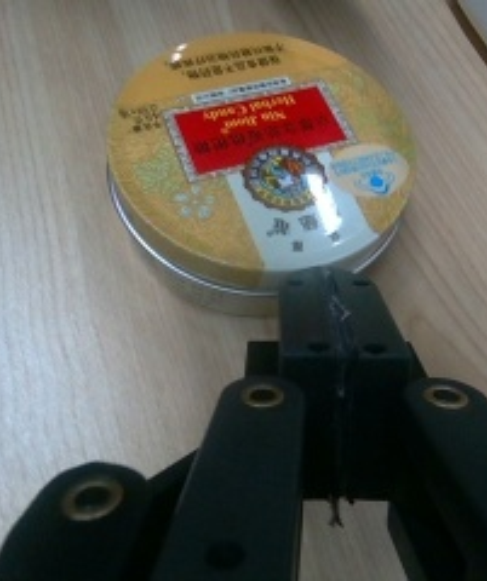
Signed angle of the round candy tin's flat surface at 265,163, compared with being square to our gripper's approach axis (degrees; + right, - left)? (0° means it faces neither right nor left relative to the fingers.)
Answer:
7
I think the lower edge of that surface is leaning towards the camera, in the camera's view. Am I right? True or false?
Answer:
true
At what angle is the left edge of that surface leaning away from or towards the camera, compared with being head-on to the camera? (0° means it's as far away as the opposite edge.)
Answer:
7° towards
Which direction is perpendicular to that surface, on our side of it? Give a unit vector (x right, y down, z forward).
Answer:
(0.05, -0.42, -0.91)
